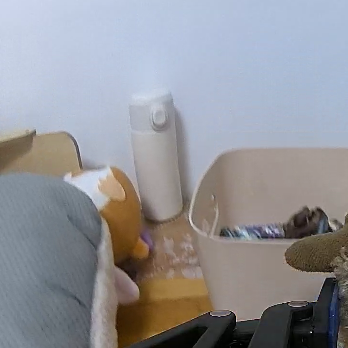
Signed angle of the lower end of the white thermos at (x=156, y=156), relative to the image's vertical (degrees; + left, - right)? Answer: -7
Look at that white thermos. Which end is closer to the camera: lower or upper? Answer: the upper end
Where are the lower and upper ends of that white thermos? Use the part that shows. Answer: (x=166, y=221) and (x=151, y=90)
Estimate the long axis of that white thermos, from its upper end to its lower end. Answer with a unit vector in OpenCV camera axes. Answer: (0.12, 0.90, 0.41)
